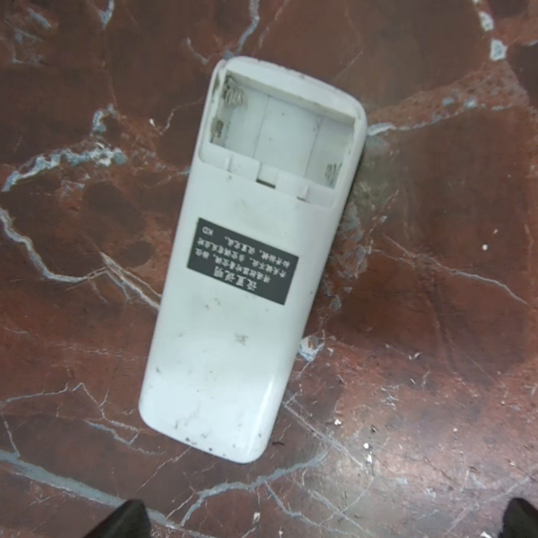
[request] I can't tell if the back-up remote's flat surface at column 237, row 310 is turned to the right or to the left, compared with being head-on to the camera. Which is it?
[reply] Left.
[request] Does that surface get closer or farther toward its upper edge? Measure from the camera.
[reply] Closer.
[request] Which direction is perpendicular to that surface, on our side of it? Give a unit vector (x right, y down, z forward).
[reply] (-0.22, 0.09, -0.97)
